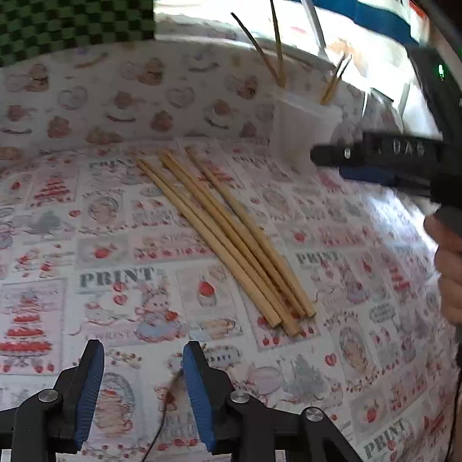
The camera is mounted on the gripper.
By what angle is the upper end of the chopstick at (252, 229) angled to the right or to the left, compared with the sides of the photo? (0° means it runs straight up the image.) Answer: to the left by 36 deg
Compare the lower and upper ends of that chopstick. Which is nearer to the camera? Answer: the lower end
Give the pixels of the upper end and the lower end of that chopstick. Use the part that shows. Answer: (186, 147) and (308, 319)
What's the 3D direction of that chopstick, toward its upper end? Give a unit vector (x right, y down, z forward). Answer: x=-0.45, y=-0.67, z=0.59
